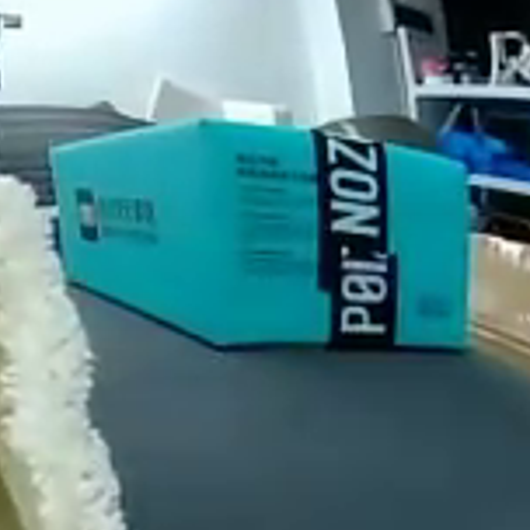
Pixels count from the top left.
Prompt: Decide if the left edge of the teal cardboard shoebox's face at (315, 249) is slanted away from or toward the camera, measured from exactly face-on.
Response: toward the camera

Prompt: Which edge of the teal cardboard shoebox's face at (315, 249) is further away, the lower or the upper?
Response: the lower edge

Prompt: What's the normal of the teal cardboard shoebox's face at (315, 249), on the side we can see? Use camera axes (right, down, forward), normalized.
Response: [0.51, 0.13, -0.85]

